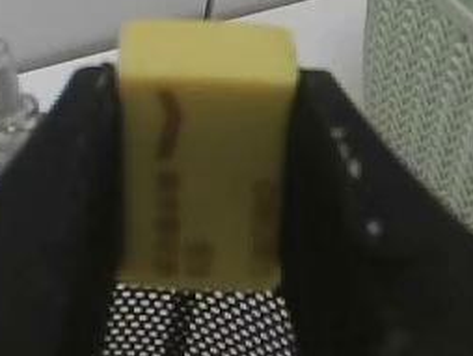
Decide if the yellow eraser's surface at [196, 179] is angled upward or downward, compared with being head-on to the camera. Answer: downward
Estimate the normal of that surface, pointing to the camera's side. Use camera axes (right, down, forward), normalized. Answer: x=0.02, y=0.62, z=-0.79
